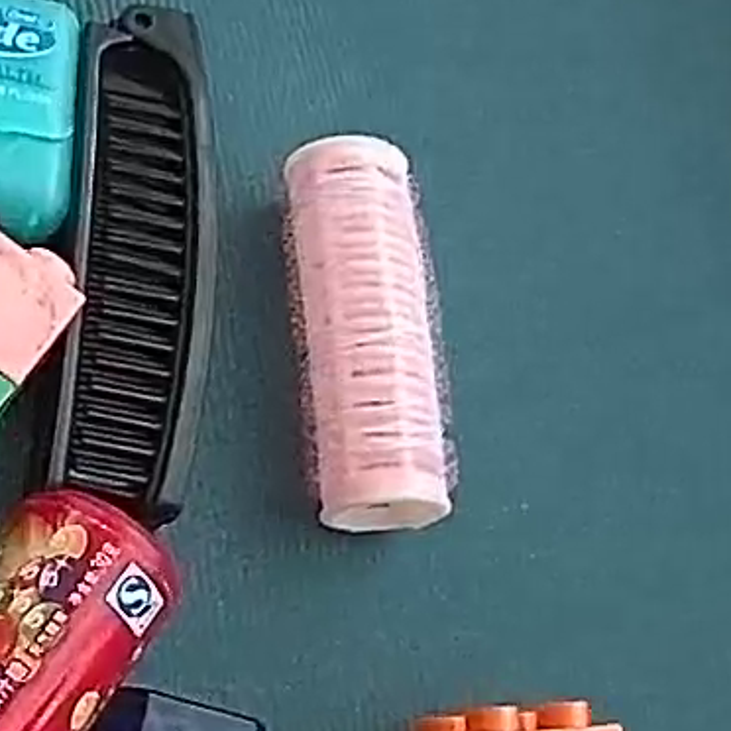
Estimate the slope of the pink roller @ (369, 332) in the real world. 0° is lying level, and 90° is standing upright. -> 0°
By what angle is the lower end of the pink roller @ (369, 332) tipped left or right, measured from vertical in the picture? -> 6° right
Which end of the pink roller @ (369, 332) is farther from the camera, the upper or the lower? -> upper
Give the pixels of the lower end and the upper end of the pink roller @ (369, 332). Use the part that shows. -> (386, 530) and (343, 135)
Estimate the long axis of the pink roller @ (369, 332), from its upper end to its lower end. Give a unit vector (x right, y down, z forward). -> x=0.09, y=0.93, z=-0.36
